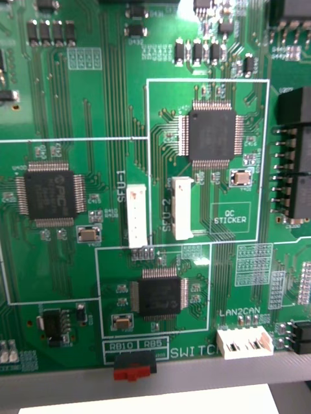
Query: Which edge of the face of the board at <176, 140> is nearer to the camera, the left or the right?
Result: the left edge
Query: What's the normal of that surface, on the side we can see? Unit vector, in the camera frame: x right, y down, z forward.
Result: [0.10, 0.23, -0.97]
